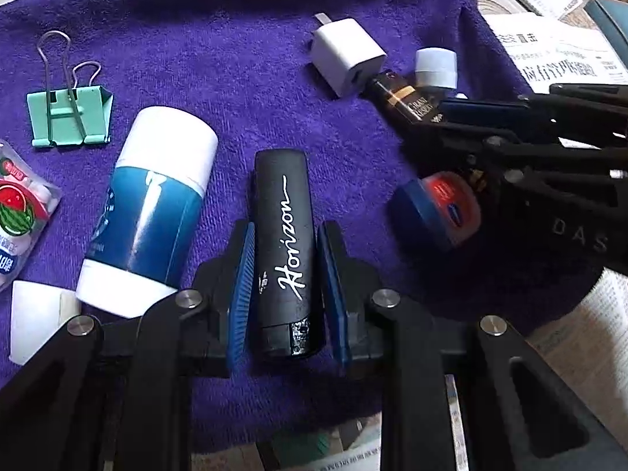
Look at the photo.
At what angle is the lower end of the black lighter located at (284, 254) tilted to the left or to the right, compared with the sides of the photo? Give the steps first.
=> Ends: lower (289, 359); upper (280, 148)
Result: to the right by 2°
